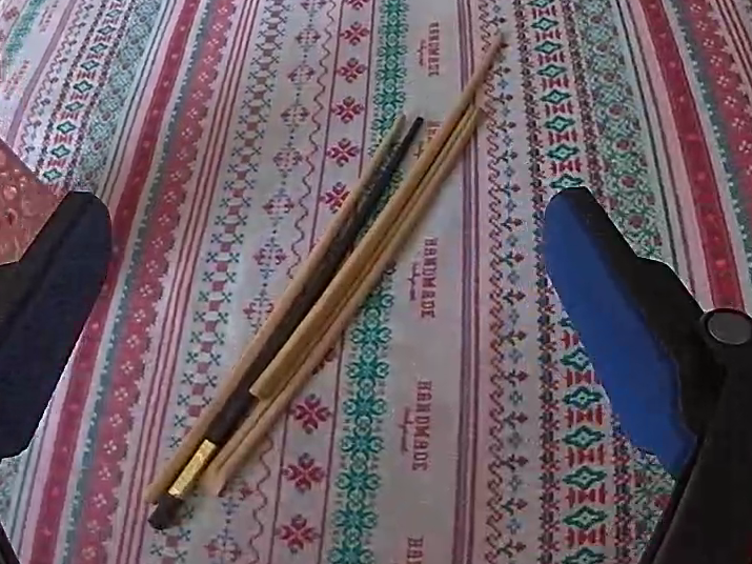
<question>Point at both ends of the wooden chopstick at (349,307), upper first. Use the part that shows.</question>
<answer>(480,109) and (205,492)</answer>
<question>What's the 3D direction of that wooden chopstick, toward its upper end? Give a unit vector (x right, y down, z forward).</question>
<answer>(0.54, -0.81, 0.22)</answer>
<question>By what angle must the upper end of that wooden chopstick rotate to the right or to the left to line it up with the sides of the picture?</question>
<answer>turn it left by 36°</answer>
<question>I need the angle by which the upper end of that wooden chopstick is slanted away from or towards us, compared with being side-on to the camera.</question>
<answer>away by 11°</answer>
